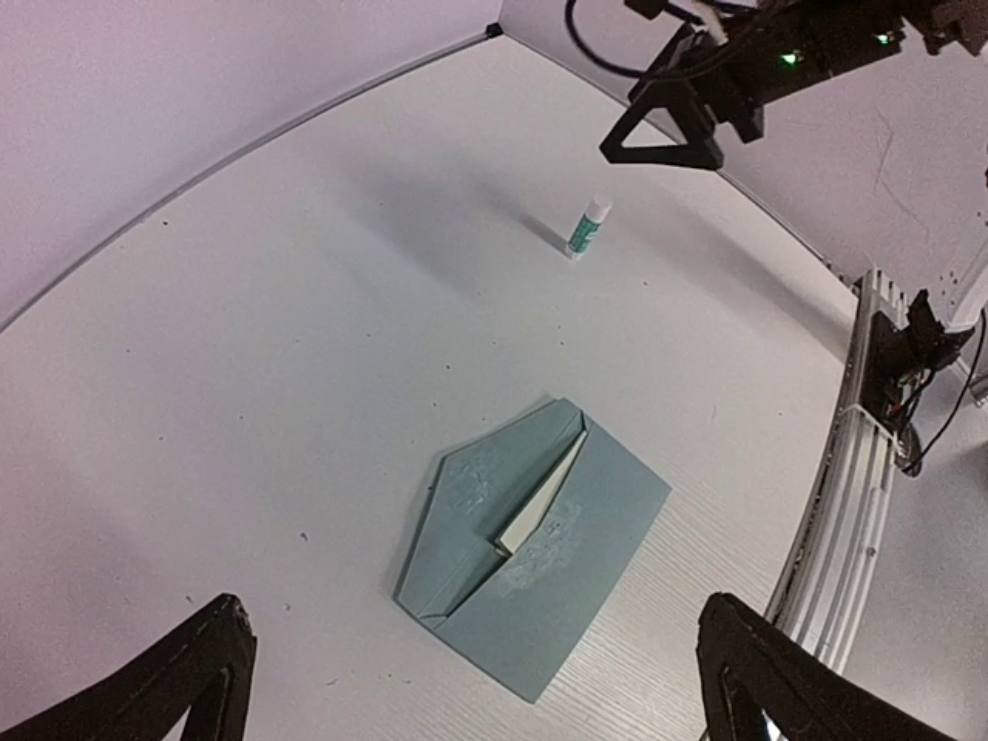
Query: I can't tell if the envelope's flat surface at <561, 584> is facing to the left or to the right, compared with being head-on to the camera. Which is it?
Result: Right
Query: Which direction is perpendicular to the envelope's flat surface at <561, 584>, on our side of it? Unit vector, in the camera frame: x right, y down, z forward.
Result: [0.24, -0.45, -0.86]
